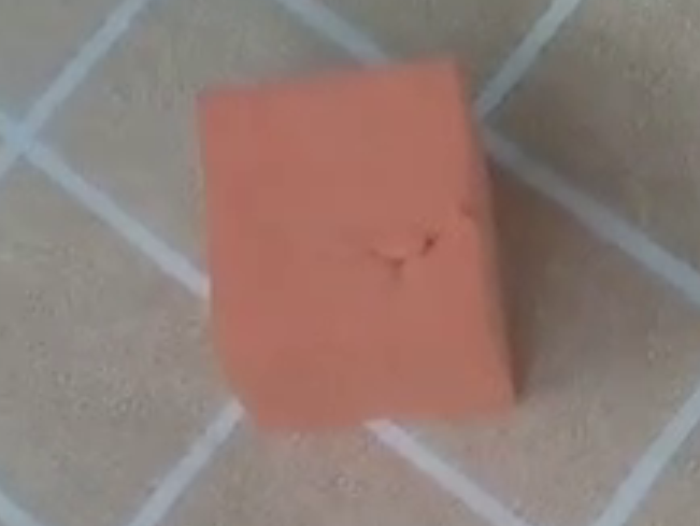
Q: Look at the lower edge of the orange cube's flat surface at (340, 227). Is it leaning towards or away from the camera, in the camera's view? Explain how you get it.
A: Normal (right, down, forward): (-0.15, -0.28, -0.95)
Result: Towards.
